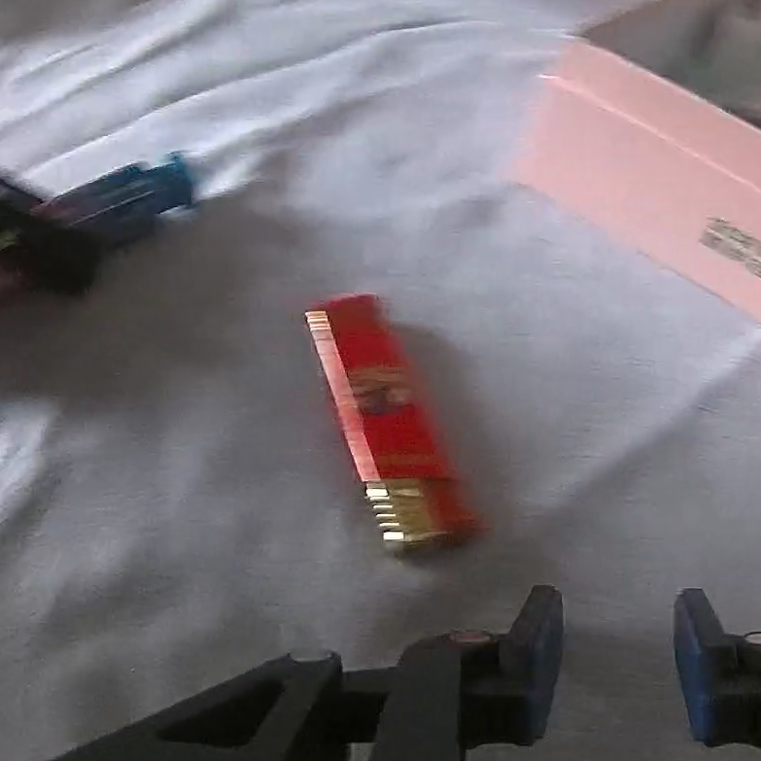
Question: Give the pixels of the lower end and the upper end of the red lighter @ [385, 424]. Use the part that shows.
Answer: [439, 550] and [335, 297]

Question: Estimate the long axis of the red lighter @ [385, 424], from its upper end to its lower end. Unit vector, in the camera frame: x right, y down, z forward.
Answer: [0.32, 0.76, -0.57]

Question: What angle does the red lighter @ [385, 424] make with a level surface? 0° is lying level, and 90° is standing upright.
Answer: 1°.

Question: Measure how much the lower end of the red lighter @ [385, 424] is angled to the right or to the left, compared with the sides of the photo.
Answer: 22° to the right.

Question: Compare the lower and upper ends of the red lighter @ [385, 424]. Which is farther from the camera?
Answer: The upper end.

